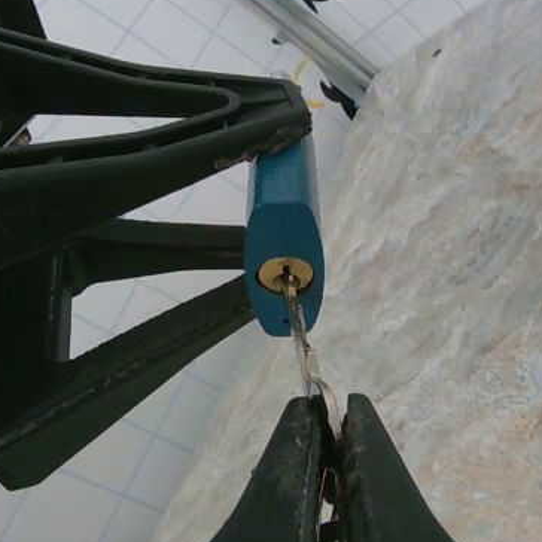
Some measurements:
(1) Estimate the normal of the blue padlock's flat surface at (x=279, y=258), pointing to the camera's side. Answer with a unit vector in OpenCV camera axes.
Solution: [-0.03, 0.72, -0.69]
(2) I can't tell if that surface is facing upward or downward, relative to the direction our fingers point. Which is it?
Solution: down
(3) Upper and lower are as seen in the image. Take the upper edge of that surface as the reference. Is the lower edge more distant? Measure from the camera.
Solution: yes
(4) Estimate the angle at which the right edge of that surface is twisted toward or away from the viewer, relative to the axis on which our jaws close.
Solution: 2° away
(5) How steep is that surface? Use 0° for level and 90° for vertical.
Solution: 83°
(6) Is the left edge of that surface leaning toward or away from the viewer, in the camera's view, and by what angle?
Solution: 1° away
